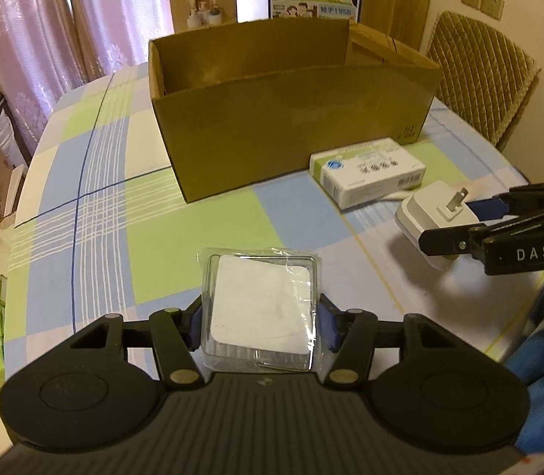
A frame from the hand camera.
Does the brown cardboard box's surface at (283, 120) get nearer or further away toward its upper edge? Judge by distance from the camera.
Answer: Nearer
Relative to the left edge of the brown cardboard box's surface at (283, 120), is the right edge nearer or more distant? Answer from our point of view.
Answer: More distant
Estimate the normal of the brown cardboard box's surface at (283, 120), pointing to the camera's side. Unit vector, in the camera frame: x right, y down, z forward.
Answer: (0.38, 0.80, -0.47)
